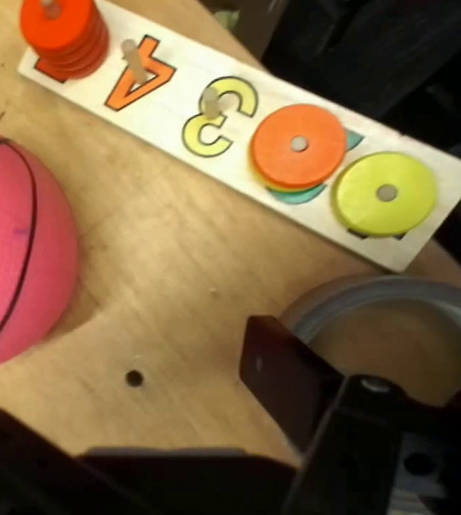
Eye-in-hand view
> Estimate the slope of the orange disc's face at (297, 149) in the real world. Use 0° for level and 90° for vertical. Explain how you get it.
Normal (right, down, forward): (0.01, 0.01, -1.00)
Up: (0.01, 0.01, -1.00)
Result: 0°
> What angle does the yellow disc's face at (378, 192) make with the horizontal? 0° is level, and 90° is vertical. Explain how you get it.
Normal (right, down, forward): (0.03, 0.01, -1.00)
Up: (0.01, 0.01, -1.00)
Result: 1°
